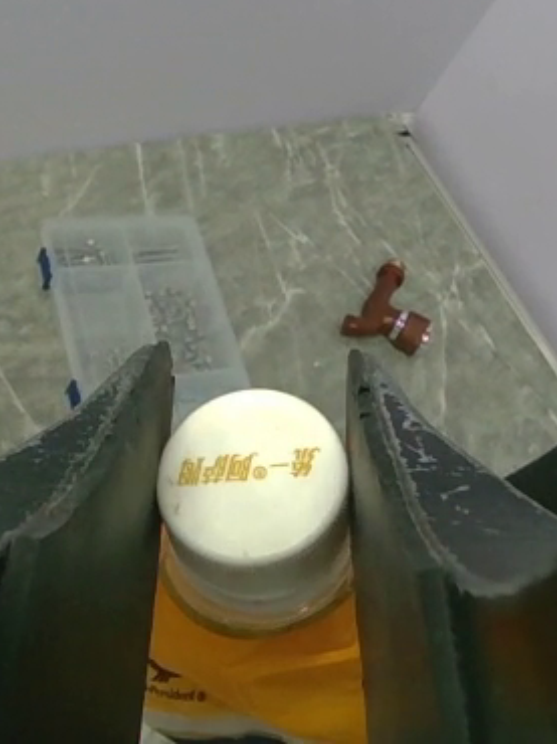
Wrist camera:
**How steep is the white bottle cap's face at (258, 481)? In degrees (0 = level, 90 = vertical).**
23°.

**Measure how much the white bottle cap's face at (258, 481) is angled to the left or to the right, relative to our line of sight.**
To the left by 2°.

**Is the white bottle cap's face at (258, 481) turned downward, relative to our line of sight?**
No.

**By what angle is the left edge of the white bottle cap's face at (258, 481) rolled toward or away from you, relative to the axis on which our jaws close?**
0°.

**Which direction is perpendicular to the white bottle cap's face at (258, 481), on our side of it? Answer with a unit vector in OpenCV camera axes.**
x=-0.02, y=-0.50, z=-0.87

